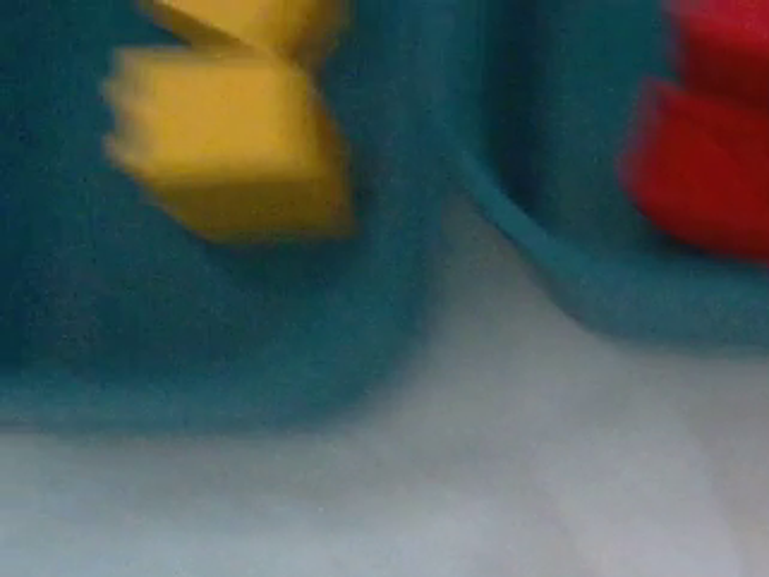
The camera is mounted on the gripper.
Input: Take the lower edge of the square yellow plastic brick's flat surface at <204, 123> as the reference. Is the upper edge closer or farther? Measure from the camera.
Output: farther
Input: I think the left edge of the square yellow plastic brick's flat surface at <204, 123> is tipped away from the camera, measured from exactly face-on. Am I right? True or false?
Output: true
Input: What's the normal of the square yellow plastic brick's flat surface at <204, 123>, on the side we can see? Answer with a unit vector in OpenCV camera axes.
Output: x=-0.24, y=-0.42, z=-0.87
